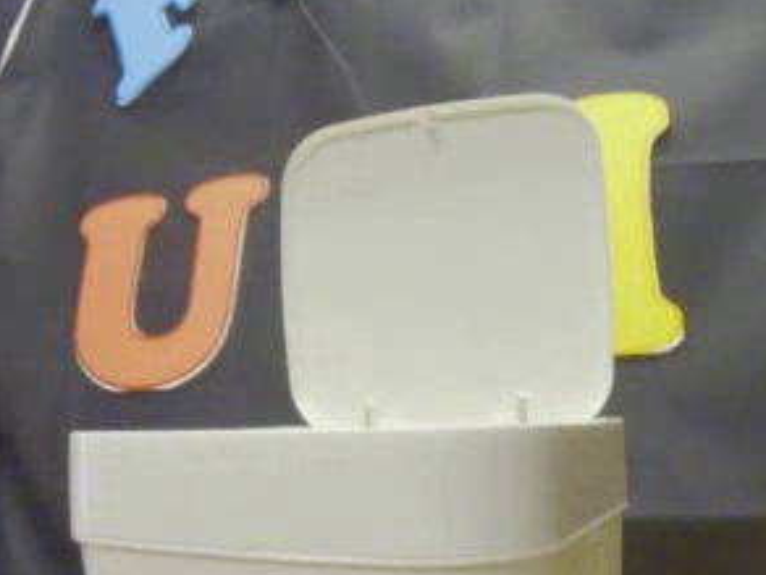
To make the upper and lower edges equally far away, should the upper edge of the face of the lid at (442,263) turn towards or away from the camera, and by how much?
turn it towards the camera by 6 degrees

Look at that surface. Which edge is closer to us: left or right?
right

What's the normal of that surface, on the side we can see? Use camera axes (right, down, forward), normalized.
(-0.42, -0.07, -0.90)

